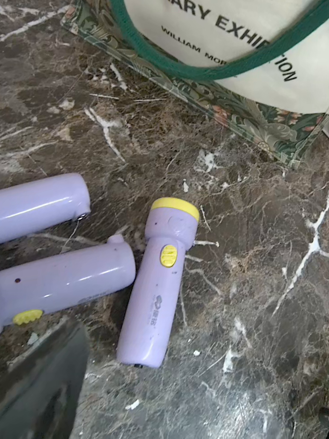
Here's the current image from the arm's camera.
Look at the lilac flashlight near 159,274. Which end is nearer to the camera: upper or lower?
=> Lower.
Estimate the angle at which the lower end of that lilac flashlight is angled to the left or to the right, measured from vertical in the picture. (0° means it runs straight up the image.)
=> 12° left.
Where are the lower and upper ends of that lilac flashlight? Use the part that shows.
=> 139,365 and 176,198
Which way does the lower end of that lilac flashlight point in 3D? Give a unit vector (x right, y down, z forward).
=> (-0.21, 0.92, -0.35)
